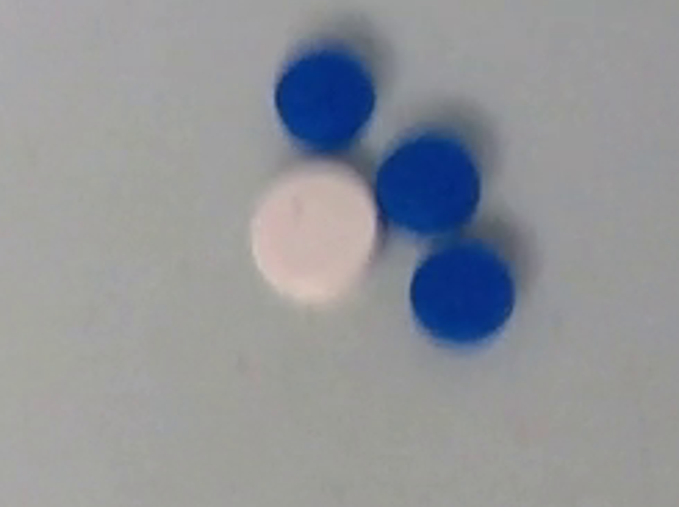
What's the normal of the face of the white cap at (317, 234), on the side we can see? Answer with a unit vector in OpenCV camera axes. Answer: (-0.16, -0.24, -0.96)
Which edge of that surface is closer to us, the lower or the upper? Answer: Lower
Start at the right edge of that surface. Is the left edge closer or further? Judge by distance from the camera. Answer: Further
